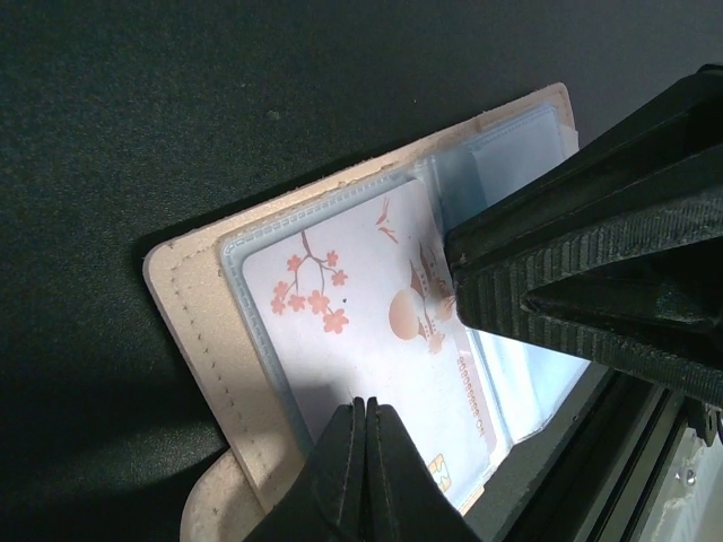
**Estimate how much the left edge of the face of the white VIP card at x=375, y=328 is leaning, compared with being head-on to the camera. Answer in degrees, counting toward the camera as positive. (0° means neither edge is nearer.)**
41

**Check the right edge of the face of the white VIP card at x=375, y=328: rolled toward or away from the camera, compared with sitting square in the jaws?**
Away.

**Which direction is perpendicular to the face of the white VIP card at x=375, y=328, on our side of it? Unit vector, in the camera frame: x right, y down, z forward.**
[0.63, 0.01, -0.78]

